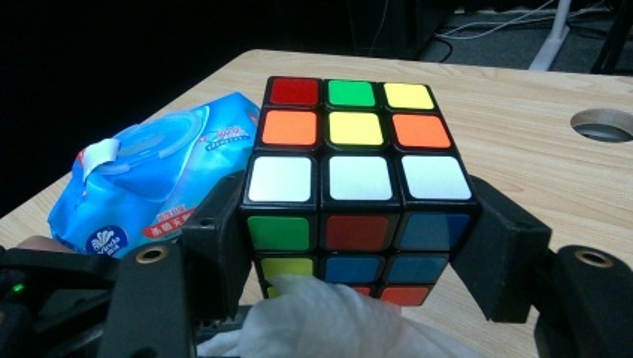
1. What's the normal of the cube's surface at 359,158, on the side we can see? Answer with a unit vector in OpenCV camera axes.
(0.04, -0.60, -0.80)
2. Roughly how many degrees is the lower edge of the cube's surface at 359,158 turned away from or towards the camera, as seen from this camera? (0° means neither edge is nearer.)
Towards by 41°
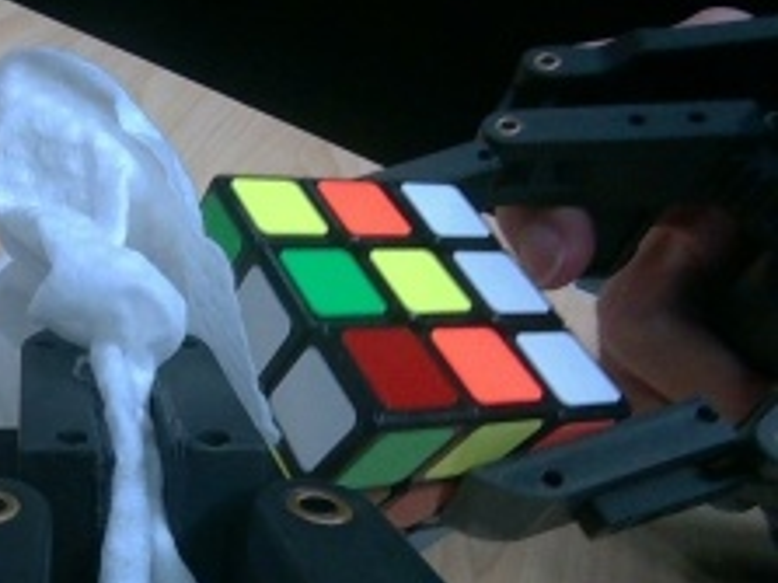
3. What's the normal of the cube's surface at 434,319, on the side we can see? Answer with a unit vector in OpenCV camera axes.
(0.50, -0.68, -0.54)
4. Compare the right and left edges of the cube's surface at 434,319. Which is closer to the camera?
Left
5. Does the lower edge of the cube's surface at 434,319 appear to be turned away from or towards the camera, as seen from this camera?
Towards
